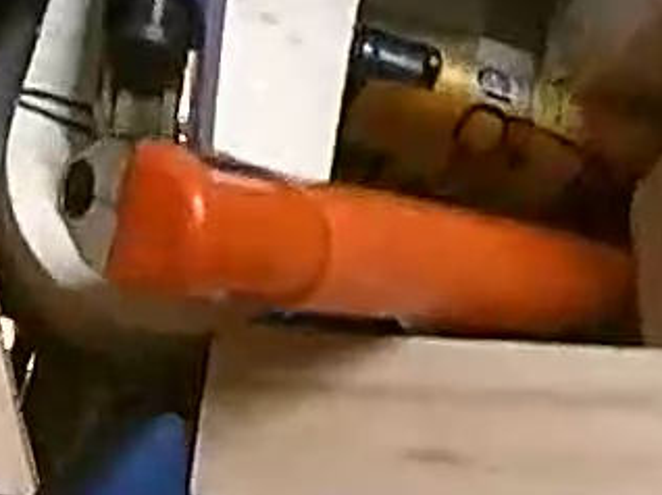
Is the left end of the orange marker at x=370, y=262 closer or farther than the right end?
closer
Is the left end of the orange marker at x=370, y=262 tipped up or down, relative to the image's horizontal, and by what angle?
up by 8 degrees
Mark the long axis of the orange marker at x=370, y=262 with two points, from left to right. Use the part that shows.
x=111, y=222 and x=632, y=294
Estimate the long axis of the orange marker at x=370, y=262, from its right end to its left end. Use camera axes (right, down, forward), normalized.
x=-0.70, y=-0.10, z=-0.70
